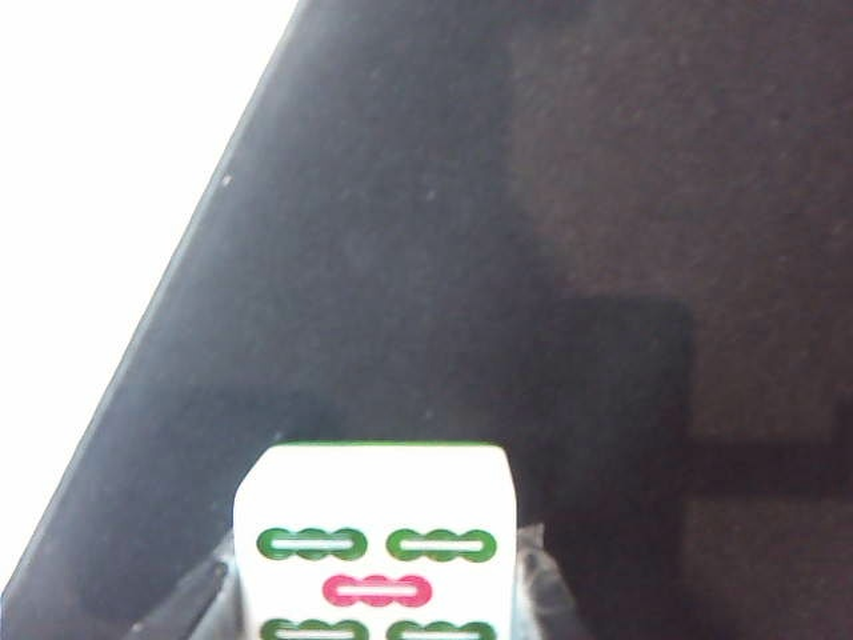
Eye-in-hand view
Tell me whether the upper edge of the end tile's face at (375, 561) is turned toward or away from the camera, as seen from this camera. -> Toward.
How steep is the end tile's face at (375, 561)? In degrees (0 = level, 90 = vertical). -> 2 deg.
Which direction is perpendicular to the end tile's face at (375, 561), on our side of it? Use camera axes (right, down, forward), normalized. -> x=-0.06, y=0.19, z=-0.98
